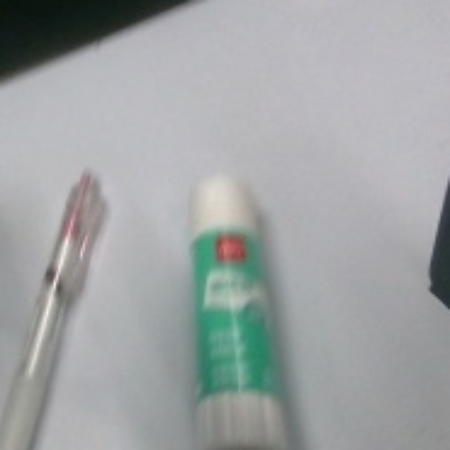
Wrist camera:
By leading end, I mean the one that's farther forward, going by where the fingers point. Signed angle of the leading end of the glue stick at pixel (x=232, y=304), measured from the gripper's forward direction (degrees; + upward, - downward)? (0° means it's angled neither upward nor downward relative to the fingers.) 29
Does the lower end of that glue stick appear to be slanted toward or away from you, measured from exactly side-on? toward me
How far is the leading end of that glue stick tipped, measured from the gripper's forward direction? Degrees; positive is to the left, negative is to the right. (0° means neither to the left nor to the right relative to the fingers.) -1
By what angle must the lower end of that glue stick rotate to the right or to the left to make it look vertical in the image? turn it 6 deg to the left
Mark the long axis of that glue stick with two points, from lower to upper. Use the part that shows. (x=247, y=449) and (x=219, y=176)
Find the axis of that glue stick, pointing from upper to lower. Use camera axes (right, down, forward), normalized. x=0.08, y=0.81, z=-0.58
